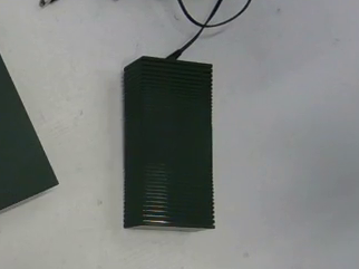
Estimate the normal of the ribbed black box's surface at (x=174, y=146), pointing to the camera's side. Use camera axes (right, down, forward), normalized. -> (0.58, -0.23, -0.79)
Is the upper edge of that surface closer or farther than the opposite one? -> farther
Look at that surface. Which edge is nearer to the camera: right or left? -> left
